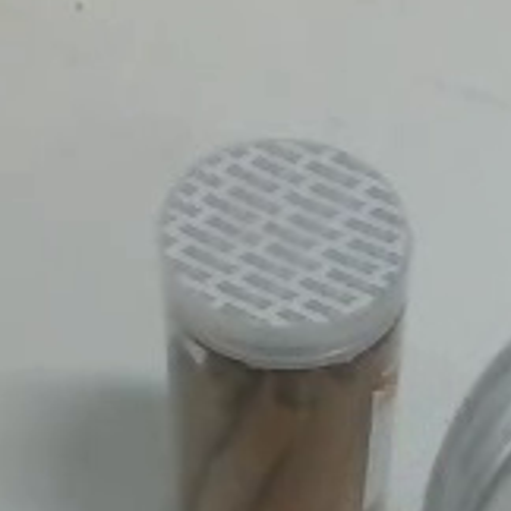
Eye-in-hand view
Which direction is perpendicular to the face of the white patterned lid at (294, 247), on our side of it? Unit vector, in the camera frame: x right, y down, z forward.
(0.02, -0.67, -0.74)
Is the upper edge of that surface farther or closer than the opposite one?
Farther
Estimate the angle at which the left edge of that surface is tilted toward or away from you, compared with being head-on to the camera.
Toward by 3 degrees
